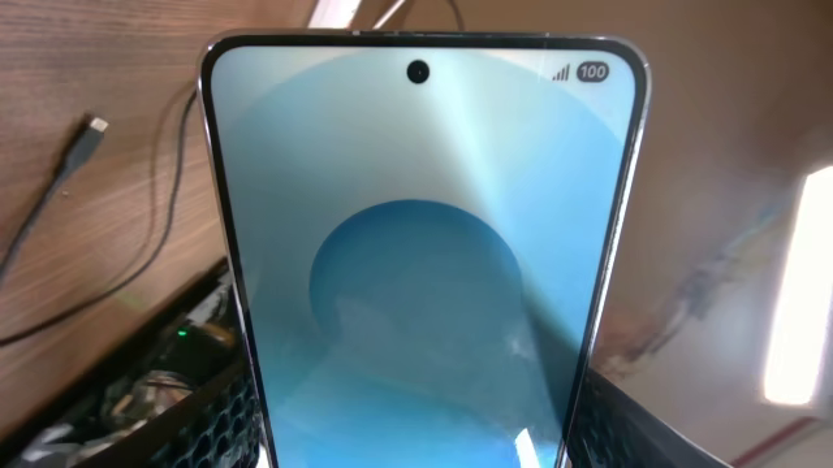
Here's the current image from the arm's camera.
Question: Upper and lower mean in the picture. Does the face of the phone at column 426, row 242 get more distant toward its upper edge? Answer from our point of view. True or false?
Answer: false

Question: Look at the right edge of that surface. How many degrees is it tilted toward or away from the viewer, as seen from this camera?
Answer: 1° toward

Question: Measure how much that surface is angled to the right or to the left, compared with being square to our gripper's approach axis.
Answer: 2° left

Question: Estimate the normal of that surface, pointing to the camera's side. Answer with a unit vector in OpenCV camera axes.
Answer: (-0.03, 0.37, -0.93)

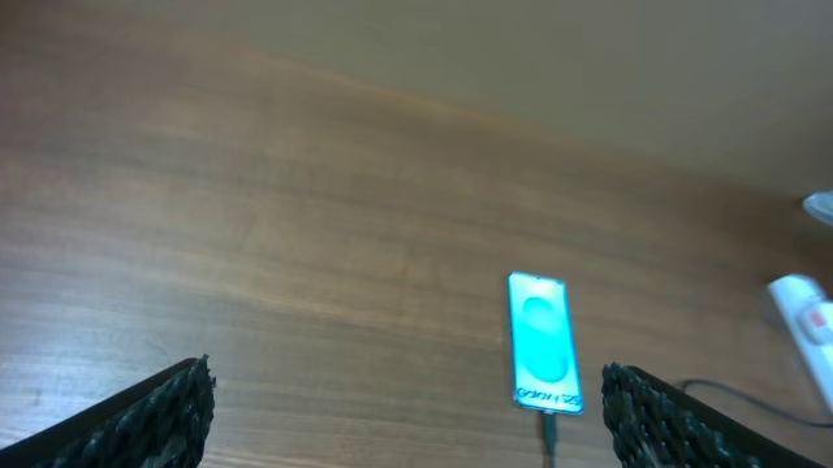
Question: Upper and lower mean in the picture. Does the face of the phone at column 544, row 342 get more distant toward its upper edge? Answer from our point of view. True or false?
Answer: true

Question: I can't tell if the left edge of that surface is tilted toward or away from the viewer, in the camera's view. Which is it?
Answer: toward

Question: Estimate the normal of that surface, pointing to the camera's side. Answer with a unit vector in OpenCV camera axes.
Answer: (0.22, -0.56, -0.80)

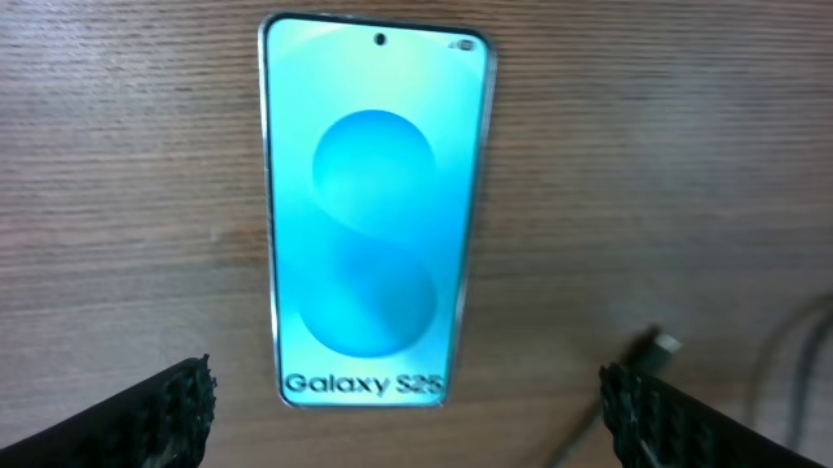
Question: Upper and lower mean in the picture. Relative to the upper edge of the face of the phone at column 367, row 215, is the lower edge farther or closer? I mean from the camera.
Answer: farther

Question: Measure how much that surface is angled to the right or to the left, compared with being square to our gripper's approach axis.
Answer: 6° right

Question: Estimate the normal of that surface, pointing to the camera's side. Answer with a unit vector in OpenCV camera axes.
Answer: (0.10, 0.35, -0.93)

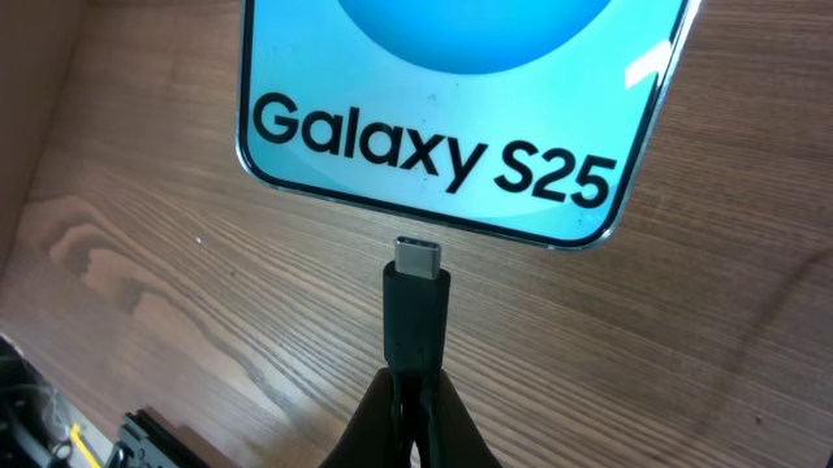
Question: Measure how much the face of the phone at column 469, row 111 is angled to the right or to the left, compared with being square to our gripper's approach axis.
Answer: 8° left

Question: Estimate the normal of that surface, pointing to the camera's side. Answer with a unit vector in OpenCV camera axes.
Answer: (-0.14, 0.29, -0.95)

